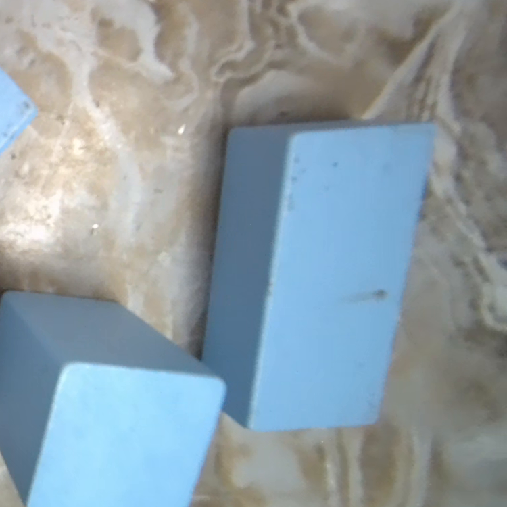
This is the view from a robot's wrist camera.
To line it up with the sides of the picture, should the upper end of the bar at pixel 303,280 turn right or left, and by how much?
turn it 8 degrees left
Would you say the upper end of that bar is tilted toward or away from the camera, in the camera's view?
toward
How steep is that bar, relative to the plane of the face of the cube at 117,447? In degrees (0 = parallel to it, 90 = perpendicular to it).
0 degrees
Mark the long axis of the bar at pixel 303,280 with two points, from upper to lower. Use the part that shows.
324,123 and 280,440
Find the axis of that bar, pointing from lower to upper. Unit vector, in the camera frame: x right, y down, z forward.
x=0.12, y=-0.95, z=-0.28
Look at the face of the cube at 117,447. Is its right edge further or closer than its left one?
further
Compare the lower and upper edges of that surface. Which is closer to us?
upper
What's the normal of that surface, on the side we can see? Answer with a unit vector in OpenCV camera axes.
x=0.66, y=0.29, z=-0.70
